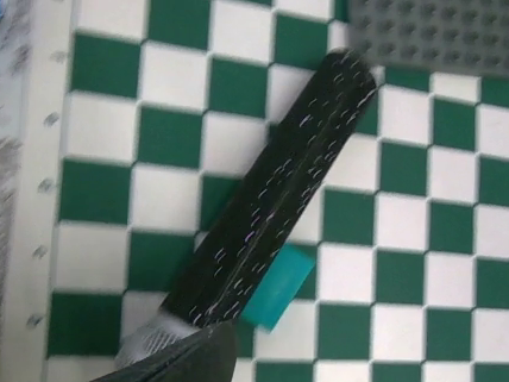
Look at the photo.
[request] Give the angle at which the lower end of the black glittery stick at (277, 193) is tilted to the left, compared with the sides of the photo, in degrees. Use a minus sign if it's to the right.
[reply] 32
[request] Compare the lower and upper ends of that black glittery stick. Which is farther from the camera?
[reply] The upper end.
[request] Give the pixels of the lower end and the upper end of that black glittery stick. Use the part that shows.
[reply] (192, 326) and (363, 58)
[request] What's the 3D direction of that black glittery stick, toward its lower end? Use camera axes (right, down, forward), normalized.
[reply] [-0.53, 0.82, -0.24]
